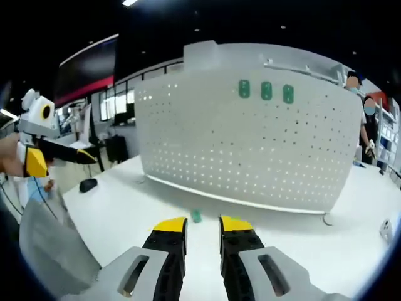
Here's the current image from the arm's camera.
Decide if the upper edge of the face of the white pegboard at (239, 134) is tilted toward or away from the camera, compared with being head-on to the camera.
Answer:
Toward the camera.
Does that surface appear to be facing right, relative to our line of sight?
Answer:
No.
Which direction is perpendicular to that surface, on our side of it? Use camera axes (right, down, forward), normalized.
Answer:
[-0.41, 0.31, -0.86]
